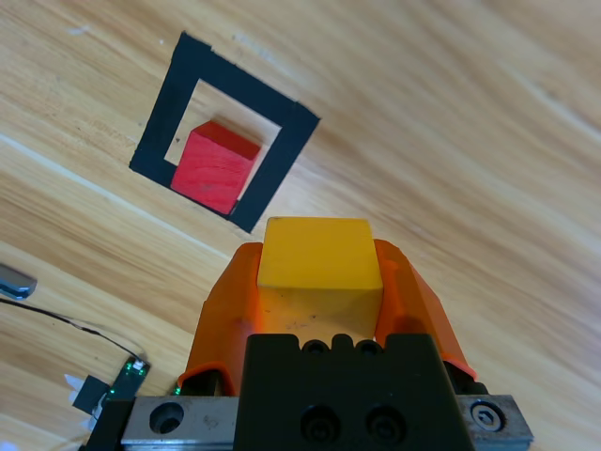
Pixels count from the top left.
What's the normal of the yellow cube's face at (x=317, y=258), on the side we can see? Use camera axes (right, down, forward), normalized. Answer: x=-0.03, y=-0.76, z=-0.65
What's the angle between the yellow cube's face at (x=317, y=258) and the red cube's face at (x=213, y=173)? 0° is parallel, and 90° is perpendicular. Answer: 77°
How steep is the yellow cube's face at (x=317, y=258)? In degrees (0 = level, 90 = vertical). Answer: 74°
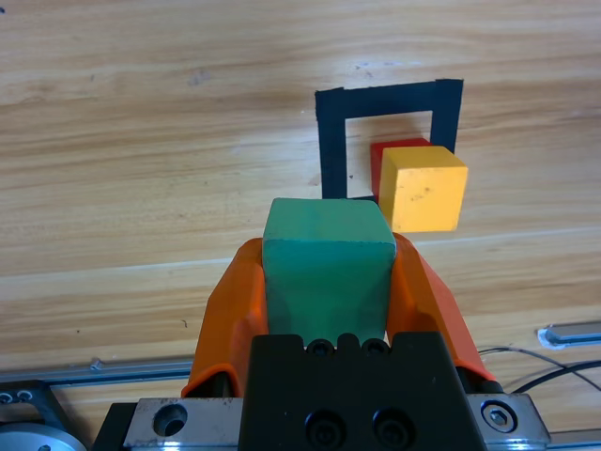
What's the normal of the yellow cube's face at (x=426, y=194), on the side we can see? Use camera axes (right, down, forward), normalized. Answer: x=0.01, y=0.47, z=-0.88
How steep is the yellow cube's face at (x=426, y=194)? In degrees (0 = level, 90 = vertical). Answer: 2°
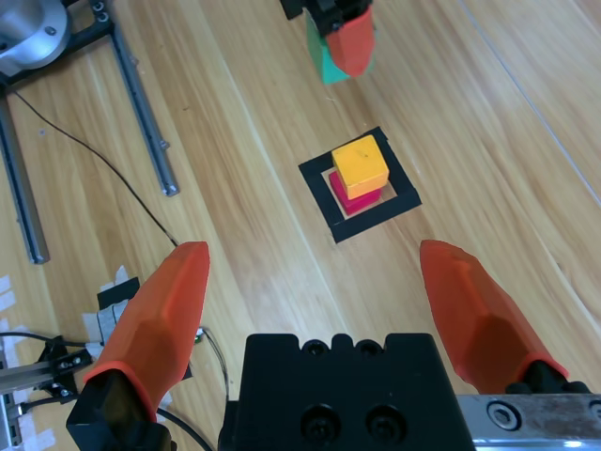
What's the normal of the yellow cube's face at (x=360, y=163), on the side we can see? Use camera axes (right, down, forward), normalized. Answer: x=-0.16, y=-0.22, z=-0.96
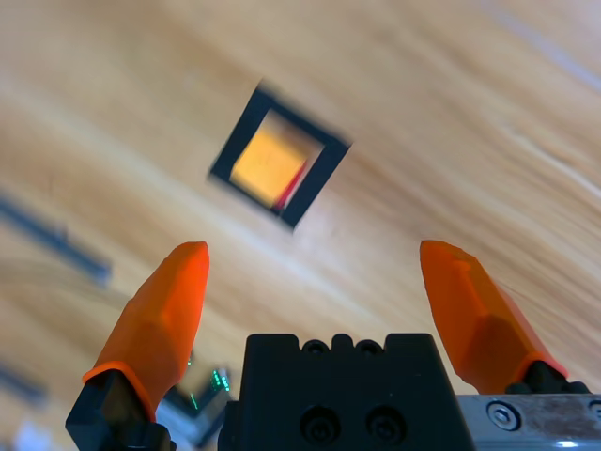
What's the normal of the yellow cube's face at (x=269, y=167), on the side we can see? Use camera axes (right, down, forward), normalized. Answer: x=-0.10, y=0.17, z=-0.98
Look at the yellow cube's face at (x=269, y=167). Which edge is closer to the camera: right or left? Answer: right
